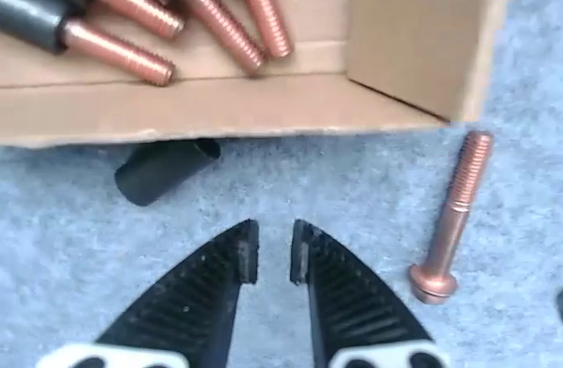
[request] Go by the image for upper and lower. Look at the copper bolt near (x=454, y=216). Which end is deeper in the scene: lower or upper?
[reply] Lower
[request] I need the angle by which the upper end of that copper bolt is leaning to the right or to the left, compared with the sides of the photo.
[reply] Right by 19°
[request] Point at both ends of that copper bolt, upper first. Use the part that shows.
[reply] (x=483, y=131) and (x=424, y=303)
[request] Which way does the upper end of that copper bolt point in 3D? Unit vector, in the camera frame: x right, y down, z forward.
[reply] x=0.11, y=-0.87, z=-0.47
